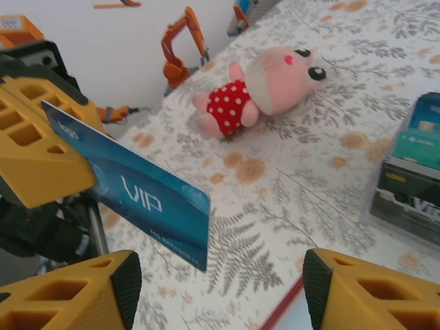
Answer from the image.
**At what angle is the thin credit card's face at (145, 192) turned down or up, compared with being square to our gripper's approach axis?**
12 degrees down

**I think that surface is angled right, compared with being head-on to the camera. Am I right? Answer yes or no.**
no

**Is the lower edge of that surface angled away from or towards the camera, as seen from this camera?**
away from the camera

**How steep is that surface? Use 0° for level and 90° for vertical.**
68 degrees

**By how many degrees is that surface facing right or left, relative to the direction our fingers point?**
32 degrees left

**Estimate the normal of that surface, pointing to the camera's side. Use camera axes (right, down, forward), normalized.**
x=-0.53, y=0.54, z=-0.66

